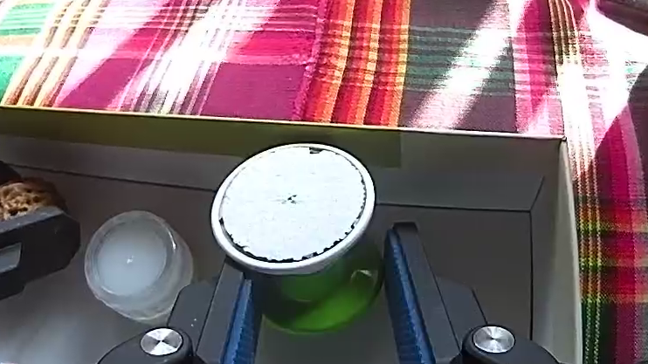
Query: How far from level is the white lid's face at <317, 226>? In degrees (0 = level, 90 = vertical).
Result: 15°.
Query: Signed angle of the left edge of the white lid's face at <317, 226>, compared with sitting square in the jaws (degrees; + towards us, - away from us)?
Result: -11
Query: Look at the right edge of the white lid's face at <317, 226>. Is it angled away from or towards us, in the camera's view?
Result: Towards.
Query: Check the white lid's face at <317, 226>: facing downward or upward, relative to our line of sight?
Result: Up.
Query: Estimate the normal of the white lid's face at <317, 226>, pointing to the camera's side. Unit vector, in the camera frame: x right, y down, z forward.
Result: [-0.18, -0.69, -0.70]
